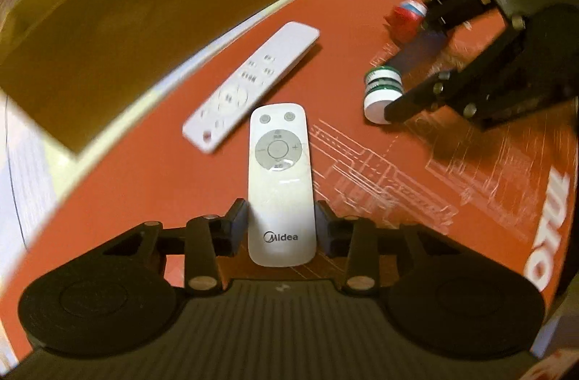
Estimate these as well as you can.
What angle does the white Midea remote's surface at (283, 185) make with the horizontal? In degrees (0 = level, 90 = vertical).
4 degrees
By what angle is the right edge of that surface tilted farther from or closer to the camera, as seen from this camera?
2 degrees closer
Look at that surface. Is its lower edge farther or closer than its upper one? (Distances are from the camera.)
closer
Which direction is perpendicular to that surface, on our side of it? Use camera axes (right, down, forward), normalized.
(-0.02, -0.37, -0.93)
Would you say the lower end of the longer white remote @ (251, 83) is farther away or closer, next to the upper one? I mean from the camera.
closer
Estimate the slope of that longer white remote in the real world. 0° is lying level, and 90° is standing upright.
5 degrees
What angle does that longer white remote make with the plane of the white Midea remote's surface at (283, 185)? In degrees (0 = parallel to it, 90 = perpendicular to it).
9 degrees
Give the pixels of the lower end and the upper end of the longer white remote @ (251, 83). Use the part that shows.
(192, 145) and (312, 24)
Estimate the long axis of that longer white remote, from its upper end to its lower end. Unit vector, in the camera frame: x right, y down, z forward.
(-0.62, 0.77, -0.13)
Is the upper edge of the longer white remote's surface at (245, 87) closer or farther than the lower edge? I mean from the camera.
farther
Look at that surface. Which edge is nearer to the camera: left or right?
right
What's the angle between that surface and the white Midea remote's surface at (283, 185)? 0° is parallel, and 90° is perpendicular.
9 degrees
